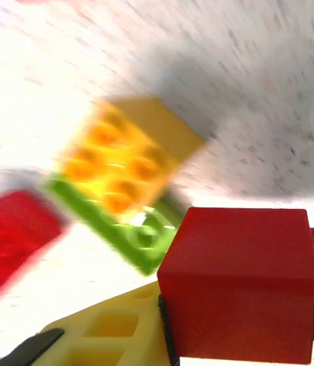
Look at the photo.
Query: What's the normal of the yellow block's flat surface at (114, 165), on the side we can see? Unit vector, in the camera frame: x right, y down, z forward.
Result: [-0.39, 0.31, -0.87]
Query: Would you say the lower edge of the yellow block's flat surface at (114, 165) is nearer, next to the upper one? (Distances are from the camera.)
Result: nope
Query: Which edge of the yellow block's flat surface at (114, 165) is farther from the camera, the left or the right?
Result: the left edge
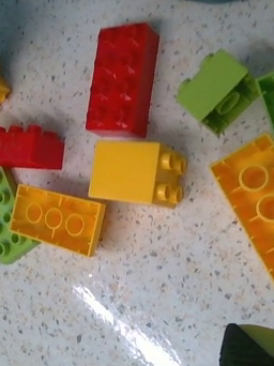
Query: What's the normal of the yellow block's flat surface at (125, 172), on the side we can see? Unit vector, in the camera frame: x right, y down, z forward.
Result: [-0.44, -0.15, -0.89]
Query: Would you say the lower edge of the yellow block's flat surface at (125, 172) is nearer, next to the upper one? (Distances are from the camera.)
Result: yep
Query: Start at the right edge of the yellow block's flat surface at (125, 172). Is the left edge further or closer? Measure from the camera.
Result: further
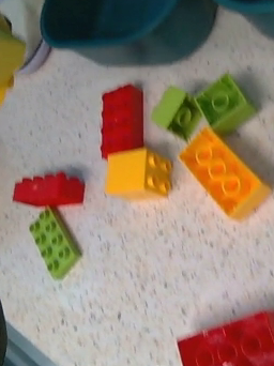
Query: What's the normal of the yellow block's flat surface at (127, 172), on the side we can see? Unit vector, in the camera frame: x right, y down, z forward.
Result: [-0.60, -0.25, -0.76]
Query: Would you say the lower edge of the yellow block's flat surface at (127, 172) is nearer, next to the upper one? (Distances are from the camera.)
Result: yep
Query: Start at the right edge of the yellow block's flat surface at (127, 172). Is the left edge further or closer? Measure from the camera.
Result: further
